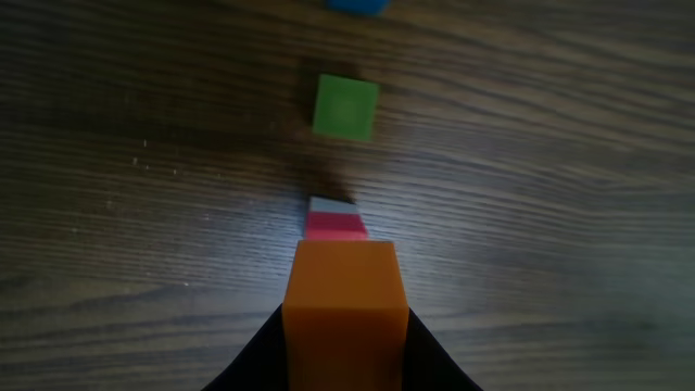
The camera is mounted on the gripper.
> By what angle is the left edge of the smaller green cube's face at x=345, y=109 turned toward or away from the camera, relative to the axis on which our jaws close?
8° toward
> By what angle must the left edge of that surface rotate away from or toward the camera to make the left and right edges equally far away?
Turn it 5° away from the camera
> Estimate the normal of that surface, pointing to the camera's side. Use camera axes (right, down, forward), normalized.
(0.10, 0.21, -0.97)
